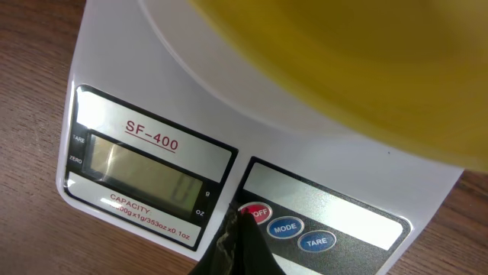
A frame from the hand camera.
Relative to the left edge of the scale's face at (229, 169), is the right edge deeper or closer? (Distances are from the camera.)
closer
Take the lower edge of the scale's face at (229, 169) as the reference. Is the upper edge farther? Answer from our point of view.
no
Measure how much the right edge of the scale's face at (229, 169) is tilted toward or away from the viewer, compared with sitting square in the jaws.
toward by 8°
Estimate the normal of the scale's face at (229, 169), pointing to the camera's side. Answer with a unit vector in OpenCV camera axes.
x=-0.14, y=0.29, z=-0.95
